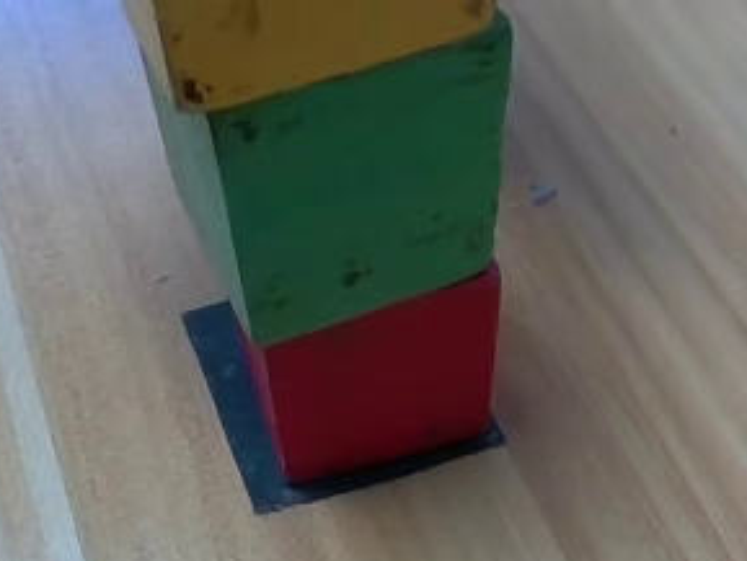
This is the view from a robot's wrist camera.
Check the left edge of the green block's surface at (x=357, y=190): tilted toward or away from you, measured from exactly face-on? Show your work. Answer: Normal (right, down, forward): x=0.32, y=0.64, z=-0.70
Result: toward
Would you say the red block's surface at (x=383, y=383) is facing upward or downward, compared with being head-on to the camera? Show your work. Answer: Normal (right, down, forward): x=0.27, y=0.62, z=-0.73
Result: down
